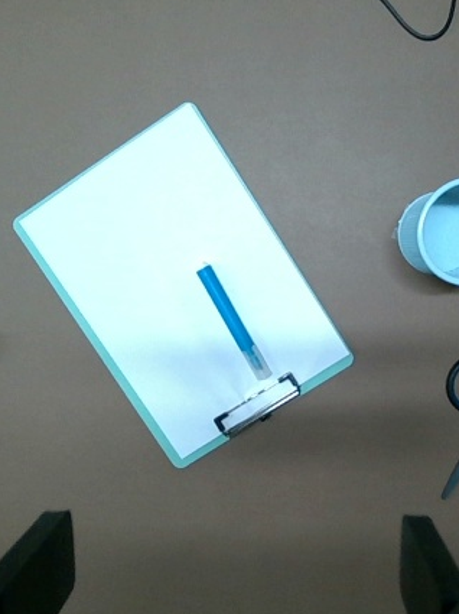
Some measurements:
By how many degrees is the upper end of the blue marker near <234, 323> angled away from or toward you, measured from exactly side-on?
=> 8° toward
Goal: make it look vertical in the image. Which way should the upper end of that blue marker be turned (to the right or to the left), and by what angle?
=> turn it 30° right
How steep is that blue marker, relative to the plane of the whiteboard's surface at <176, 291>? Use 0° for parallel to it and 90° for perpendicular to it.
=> 5°
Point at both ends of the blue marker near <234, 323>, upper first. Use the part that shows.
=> <201, 267> and <266, 378>
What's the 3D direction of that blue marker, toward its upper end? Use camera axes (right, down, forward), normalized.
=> (-0.50, -0.86, -0.10)
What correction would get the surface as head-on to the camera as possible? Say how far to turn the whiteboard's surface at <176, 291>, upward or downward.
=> turn it 3° up
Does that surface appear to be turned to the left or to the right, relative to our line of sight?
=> left
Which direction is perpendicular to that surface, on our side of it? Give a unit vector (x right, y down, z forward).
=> (-0.12, 0.08, -0.99)
